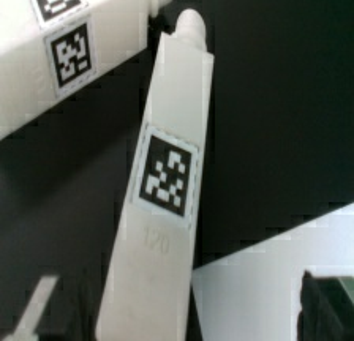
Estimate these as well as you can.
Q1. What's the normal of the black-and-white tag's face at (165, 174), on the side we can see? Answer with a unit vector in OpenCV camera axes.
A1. x=0.12, y=-0.54, z=-0.83

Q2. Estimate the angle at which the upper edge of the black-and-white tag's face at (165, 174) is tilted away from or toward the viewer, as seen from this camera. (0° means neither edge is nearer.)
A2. 32 degrees away

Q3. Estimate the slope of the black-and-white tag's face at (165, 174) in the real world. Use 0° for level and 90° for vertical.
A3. 2 degrees

